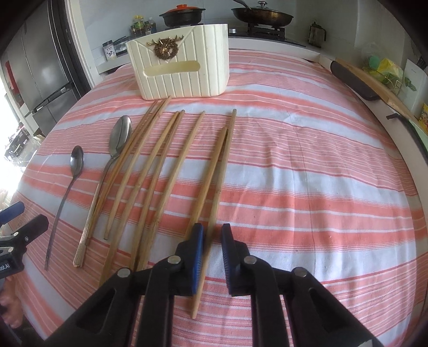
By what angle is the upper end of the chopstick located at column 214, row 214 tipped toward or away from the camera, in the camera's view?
Away by 34°
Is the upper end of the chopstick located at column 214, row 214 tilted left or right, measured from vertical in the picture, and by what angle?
Right by 11°
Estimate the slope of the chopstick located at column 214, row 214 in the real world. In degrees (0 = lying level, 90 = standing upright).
0°
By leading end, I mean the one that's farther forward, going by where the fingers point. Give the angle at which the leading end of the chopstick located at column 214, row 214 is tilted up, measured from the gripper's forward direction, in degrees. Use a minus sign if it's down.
43
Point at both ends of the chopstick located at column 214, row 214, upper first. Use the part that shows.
column 234, row 108 and column 192, row 318
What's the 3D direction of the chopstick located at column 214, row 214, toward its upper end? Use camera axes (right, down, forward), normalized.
x=0.18, y=-0.80, z=0.57
